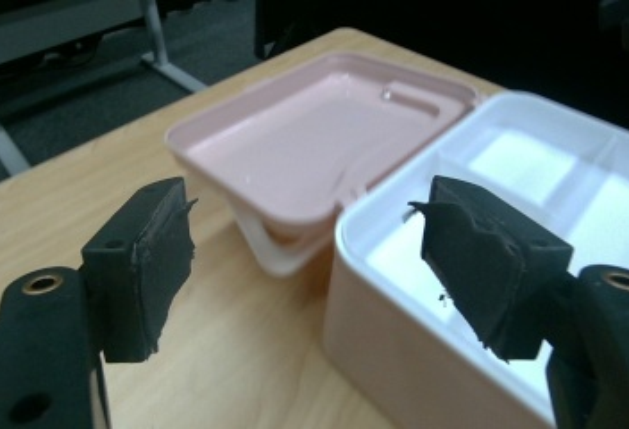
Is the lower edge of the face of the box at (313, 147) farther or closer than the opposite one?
closer
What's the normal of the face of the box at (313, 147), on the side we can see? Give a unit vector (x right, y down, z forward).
[-0.02, -0.72, -0.69]
